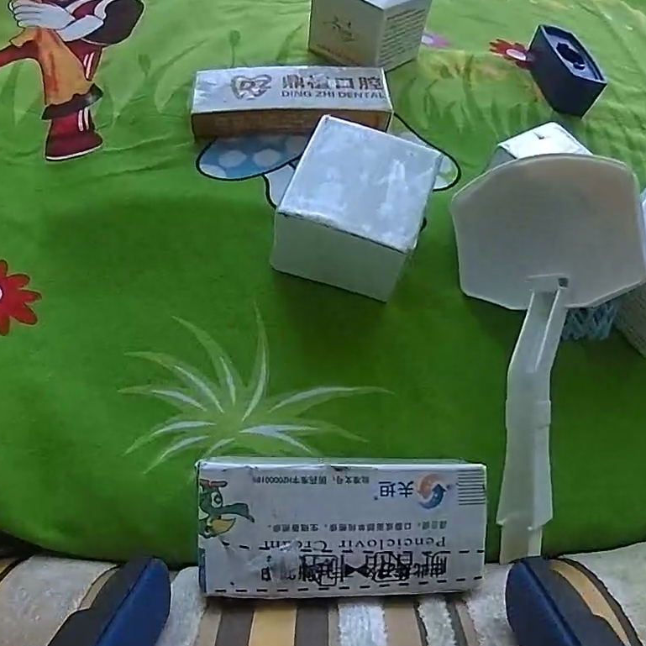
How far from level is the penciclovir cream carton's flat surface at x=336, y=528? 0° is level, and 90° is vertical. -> 13°
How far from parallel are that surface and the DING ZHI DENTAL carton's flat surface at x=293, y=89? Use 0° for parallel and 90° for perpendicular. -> 11°
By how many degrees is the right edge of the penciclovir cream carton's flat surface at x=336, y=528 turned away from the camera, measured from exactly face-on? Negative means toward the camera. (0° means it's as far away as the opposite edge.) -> 6
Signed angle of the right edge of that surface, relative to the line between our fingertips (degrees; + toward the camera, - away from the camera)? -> -5
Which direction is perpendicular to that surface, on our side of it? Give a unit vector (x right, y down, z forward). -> x=0.08, y=-0.23, z=-0.97
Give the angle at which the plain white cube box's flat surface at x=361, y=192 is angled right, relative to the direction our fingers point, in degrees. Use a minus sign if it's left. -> 7
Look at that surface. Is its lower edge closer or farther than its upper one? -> closer
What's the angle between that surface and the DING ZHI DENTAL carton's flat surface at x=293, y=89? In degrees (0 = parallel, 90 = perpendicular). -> 2°
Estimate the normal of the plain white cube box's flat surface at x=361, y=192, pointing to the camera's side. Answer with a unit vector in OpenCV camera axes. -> x=0.10, y=-0.38, z=-0.92
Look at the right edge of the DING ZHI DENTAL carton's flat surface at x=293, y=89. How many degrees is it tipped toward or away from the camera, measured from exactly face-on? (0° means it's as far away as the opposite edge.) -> 4° away from the camera
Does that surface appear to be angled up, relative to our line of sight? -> yes
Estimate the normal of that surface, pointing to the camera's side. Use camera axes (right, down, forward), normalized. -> x=0.09, y=-0.41, z=-0.91
